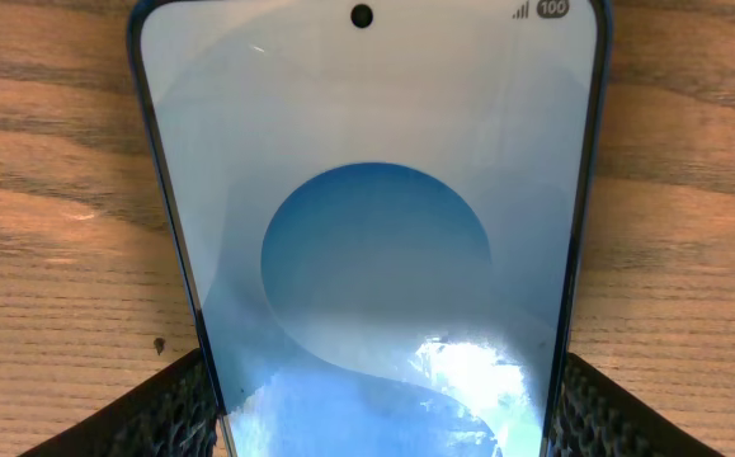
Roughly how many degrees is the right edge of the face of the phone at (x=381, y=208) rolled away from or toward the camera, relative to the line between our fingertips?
toward the camera by 1 degree
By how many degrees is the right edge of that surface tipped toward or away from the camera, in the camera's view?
toward the camera by 2 degrees
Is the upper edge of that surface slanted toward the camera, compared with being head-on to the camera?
yes
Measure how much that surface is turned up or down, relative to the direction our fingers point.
up by 6 degrees
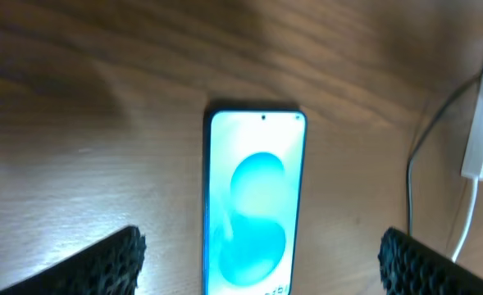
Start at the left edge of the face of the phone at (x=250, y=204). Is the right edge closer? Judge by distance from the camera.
no
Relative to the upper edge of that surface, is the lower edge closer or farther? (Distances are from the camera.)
farther
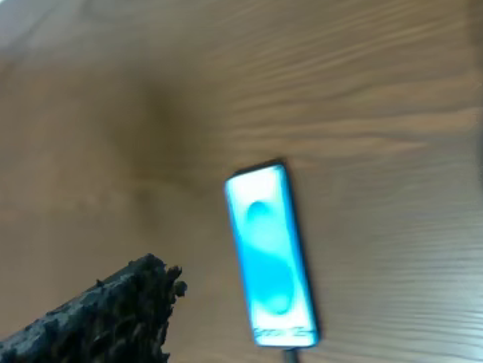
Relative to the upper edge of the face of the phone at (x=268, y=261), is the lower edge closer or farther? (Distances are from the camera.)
farther
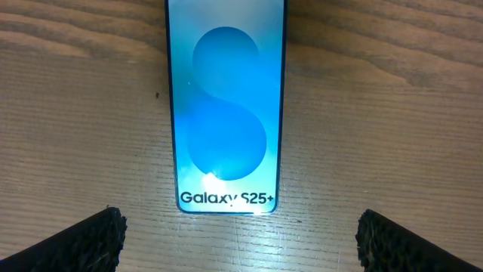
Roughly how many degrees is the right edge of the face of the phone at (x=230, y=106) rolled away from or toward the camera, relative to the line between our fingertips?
away from the camera by 1 degree
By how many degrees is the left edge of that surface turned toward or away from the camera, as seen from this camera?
away from the camera by 2 degrees
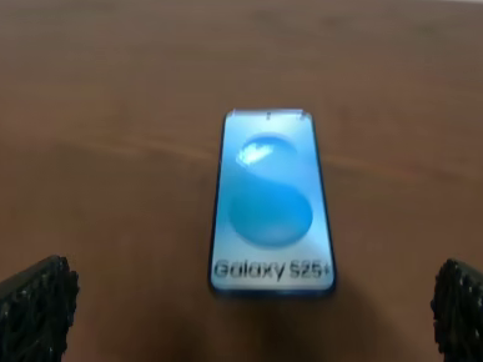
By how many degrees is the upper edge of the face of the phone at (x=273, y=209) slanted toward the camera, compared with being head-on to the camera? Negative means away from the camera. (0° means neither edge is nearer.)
-37
